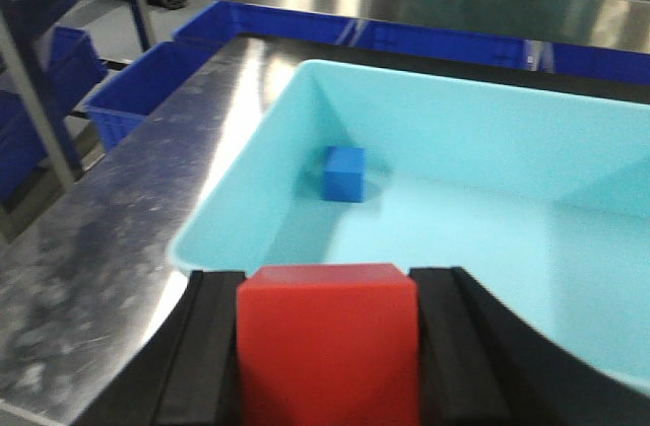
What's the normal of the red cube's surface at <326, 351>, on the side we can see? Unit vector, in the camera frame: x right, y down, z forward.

x=0.09, y=0.26, z=-0.96

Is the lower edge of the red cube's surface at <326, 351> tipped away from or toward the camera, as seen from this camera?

away

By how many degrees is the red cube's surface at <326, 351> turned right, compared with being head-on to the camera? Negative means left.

6

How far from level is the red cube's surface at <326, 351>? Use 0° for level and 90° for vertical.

62 degrees

